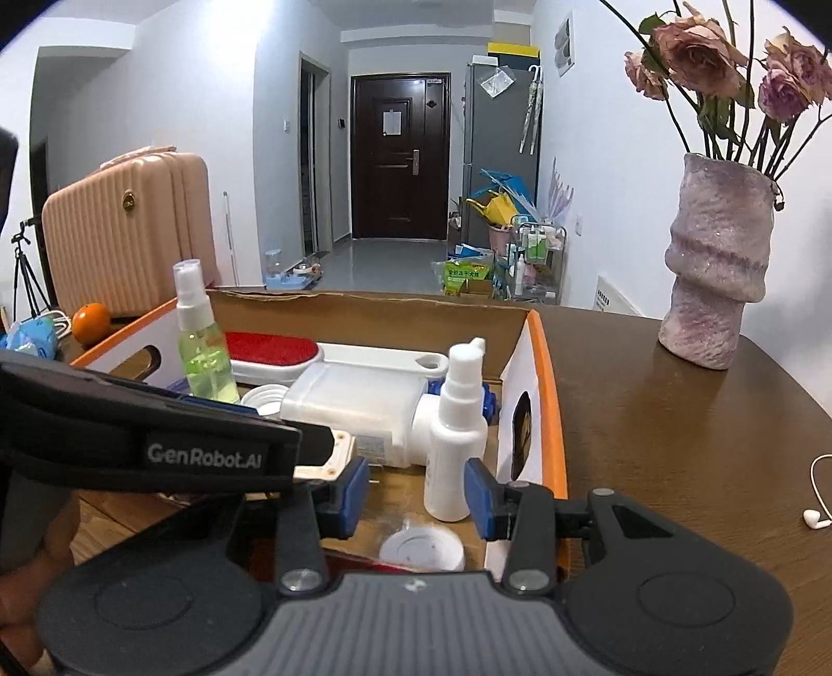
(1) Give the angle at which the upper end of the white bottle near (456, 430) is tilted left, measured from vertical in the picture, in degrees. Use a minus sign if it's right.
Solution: -11
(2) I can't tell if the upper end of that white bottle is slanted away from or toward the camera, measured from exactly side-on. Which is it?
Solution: toward
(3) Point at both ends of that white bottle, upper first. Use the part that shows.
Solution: (472, 339) and (438, 520)
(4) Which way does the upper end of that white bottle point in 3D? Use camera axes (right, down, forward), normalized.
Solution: x=0.11, y=-0.95, z=-0.28
